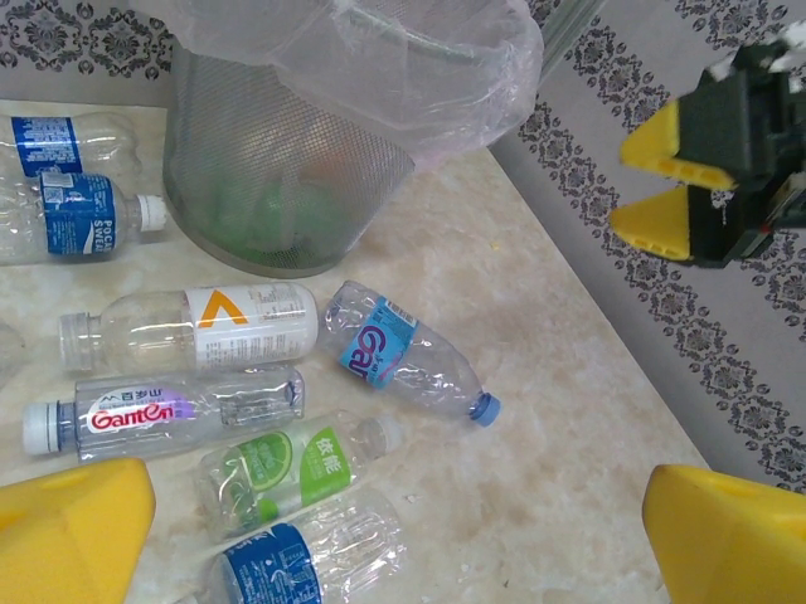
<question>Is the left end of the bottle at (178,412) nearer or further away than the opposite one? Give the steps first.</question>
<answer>Ends: left (24,433); right (305,395)
Axis, right to left (right, down, forward): (-0.81, 0.02, -0.59)
Result: Nearer</answer>
